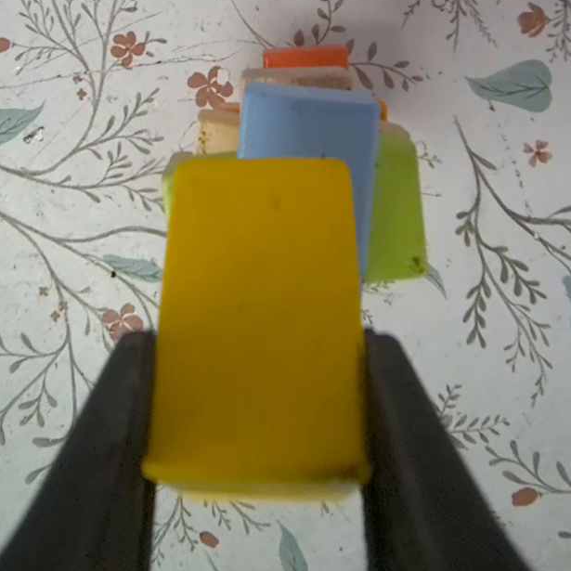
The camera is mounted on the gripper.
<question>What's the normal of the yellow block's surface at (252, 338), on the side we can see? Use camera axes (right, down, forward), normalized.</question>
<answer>x=0.01, y=-0.32, z=-0.95</answer>
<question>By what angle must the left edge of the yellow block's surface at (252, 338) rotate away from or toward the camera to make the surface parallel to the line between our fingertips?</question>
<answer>turn it toward the camera by 2 deg</answer>
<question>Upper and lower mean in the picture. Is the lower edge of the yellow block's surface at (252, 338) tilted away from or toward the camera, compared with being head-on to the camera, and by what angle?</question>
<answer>toward by 15 deg</answer>
